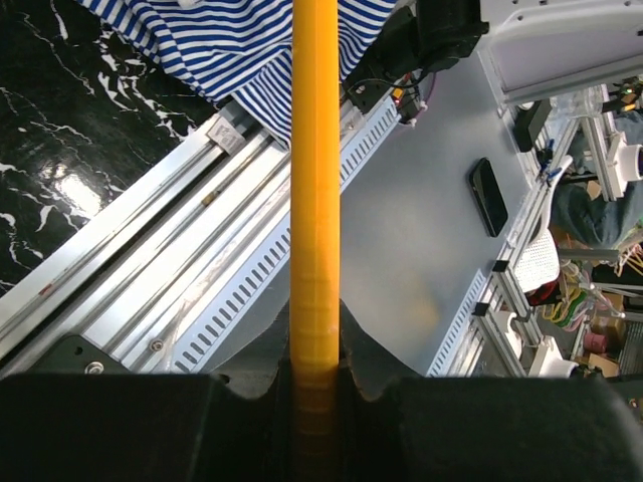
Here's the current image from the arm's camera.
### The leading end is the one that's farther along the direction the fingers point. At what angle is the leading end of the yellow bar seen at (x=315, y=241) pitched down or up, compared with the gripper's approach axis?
Up by 39°.

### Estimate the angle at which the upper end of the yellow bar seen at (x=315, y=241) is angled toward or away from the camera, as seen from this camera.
Away by 3°.

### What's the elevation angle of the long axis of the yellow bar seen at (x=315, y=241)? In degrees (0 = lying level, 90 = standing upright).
2°.

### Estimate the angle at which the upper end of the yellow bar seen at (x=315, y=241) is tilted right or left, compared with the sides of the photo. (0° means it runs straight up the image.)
0°.

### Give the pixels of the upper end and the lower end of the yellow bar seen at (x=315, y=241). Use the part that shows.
(x=315, y=0) and (x=314, y=480)

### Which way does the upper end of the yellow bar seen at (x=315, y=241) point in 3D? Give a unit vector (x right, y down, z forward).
(0.00, -1.00, 0.04)

